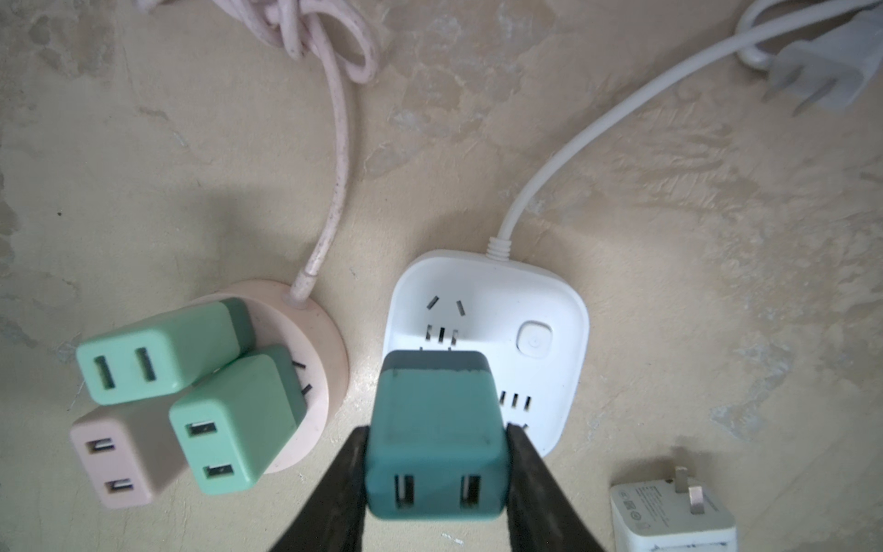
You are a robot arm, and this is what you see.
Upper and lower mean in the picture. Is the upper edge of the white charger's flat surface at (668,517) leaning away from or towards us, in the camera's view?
Away
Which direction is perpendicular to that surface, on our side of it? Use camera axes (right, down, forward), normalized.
(-0.21, -0.95, -0.24)
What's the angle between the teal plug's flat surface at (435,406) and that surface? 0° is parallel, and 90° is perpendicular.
18 degrees
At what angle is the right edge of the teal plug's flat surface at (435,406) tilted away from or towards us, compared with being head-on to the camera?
2 degrees towards
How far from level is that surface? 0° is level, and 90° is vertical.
75 degrees
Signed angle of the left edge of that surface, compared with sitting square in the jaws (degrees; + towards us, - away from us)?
-1
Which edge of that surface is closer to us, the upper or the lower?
Lower
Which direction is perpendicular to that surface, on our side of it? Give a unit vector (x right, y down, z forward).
(-0.02, -0.89, -0.46)
